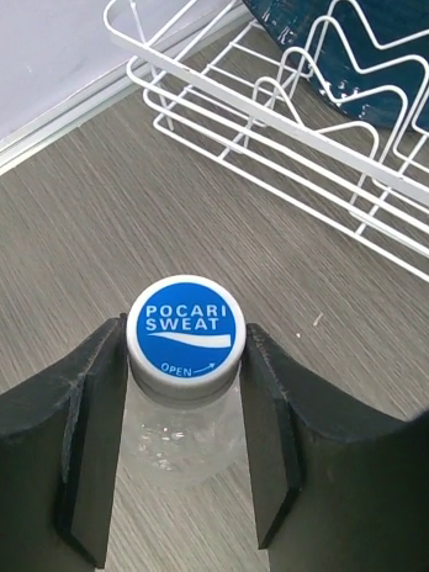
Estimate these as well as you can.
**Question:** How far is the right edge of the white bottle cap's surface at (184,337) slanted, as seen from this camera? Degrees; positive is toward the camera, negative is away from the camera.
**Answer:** -2

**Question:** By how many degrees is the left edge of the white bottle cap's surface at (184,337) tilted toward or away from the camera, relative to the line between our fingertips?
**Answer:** toward the camera by 3°

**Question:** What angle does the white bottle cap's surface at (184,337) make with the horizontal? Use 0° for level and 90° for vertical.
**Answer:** 14°

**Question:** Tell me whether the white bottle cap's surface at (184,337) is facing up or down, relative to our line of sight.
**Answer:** up

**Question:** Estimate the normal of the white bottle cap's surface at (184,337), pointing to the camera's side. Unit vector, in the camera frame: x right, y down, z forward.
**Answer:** (0.09, -0.49, -0.87)

